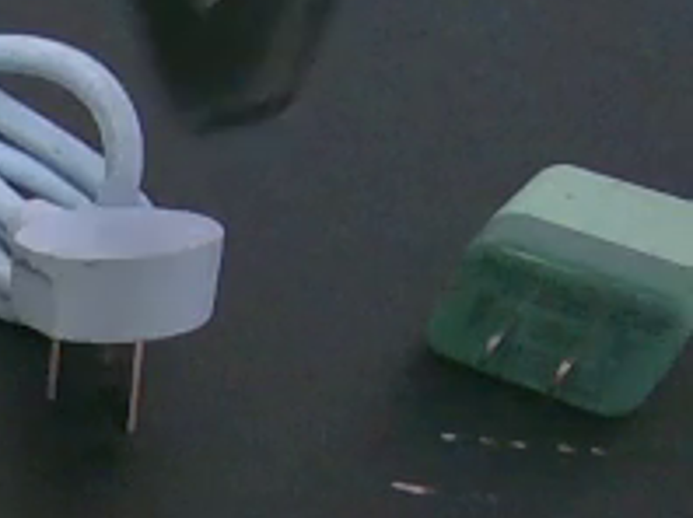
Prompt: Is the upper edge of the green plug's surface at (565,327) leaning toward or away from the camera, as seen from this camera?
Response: toward the camera

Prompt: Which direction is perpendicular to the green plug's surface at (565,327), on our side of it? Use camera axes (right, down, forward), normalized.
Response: (-0.33, 0.39, -0.86)

